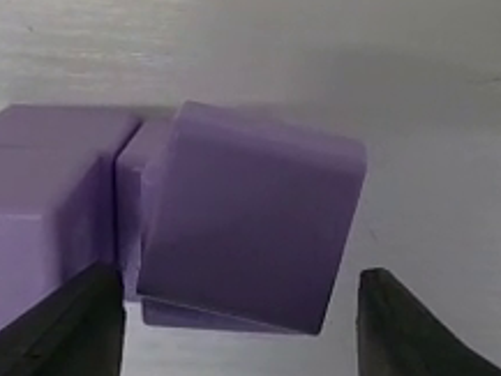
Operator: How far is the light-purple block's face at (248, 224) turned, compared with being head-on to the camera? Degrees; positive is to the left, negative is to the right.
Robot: 0
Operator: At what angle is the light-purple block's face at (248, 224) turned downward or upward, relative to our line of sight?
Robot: Downward by 18°.
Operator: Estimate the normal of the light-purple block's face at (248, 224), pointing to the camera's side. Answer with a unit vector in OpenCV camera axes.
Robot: [0.01, 0.28, -0.96]
